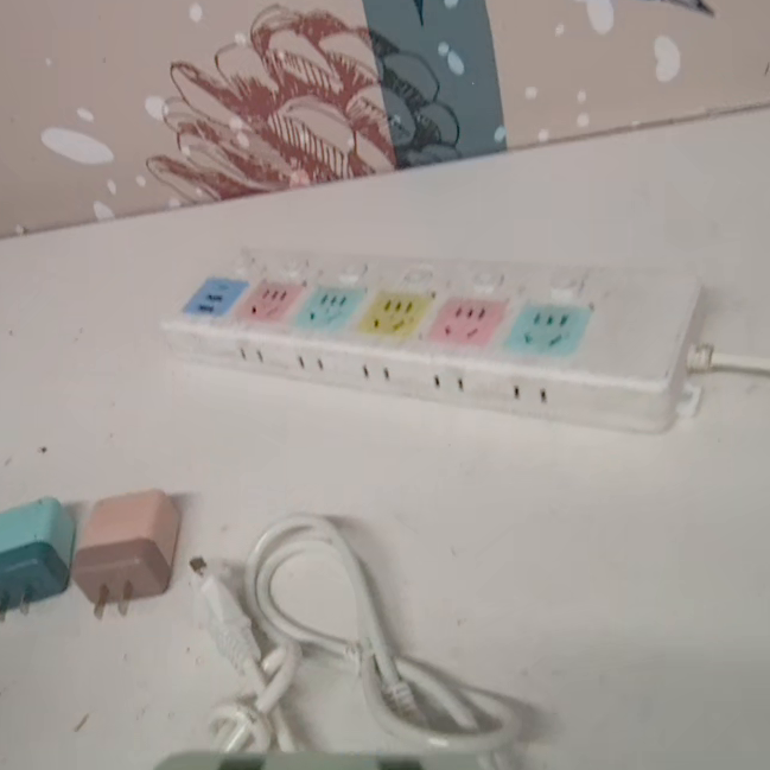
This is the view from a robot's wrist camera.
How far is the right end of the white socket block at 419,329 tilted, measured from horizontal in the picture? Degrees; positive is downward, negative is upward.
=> 6
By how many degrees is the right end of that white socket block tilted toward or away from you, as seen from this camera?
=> Toward me by 29 degrees
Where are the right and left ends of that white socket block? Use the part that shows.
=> 694,358 and 164,302
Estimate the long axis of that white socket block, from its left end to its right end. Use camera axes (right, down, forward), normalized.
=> x=0.88, y=0.13, z=-0.46
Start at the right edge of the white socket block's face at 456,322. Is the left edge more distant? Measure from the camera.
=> Yes
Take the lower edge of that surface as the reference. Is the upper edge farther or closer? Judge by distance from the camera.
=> Farther
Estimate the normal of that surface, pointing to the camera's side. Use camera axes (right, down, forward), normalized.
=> x=-0.24, y=-0.72, z=-0.65
